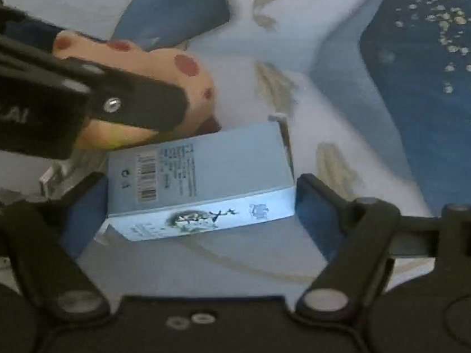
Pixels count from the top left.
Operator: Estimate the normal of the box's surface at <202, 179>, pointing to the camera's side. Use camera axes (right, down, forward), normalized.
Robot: x=-0.10, y=-0.51, z=-0.85
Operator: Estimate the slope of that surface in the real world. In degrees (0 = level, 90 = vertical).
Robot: 9 degrees
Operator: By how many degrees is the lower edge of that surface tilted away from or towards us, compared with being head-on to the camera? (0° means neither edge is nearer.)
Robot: towards us by 31 degrees
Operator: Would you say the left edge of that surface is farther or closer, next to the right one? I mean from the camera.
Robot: farther
